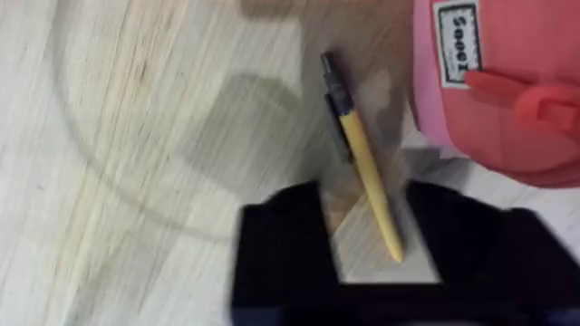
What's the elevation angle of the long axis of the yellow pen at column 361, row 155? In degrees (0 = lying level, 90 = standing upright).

0°

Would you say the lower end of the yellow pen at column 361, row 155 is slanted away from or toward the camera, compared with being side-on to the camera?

Away

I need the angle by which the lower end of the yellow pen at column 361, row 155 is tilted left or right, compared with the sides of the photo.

20° right

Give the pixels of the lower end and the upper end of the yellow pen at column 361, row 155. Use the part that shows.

column 400, row 261 and column 324, row 53

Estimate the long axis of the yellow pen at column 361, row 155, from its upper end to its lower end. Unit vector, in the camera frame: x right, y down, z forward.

(0.39, 0.84, 0.37)

